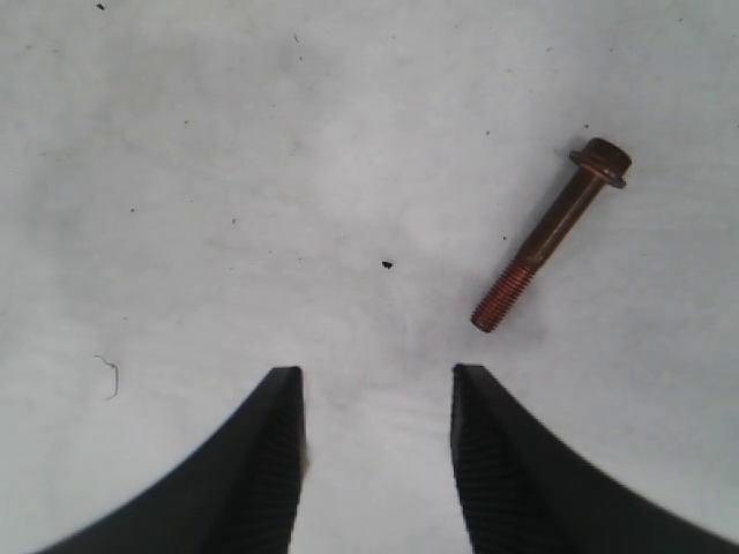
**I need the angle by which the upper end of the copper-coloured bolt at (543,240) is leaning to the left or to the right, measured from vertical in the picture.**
Right by 36°

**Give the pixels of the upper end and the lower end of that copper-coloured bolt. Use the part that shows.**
(613,144) and (479,329)

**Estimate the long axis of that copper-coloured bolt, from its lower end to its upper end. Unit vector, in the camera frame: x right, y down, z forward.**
x=0.54, y=-0.81, z=-0.22

